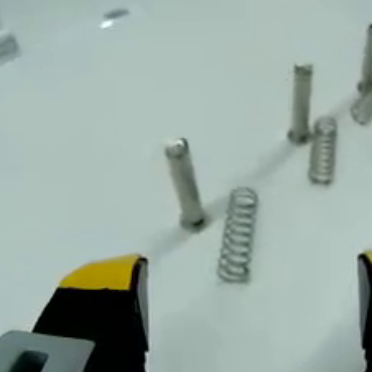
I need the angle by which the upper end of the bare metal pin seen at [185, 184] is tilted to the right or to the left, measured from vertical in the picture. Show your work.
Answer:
Ends: upper [175, 139]; lower [195, 229]
Result: left by 13°
